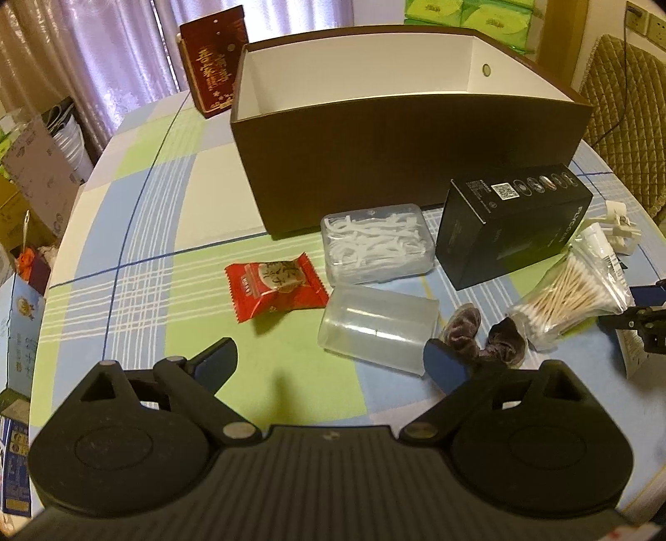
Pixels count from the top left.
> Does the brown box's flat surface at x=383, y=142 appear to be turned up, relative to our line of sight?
no
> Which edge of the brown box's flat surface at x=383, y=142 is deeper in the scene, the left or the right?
right
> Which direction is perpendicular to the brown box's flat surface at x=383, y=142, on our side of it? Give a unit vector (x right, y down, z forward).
x=0.19, y=0.82, z=-0.55
